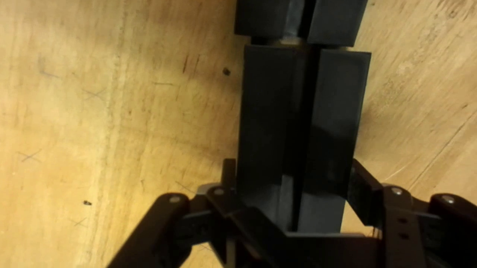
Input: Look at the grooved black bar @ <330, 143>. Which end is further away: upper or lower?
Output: lower
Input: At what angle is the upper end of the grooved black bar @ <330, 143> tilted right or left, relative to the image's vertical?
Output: right by 8°
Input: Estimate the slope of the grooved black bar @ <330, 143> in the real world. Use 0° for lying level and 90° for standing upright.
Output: 11°
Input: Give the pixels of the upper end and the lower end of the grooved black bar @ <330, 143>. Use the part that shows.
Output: <343, 50> and <317, 236>
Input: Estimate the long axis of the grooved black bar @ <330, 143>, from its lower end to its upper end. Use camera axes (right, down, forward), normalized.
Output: [0.03, -0.95, -0.30]
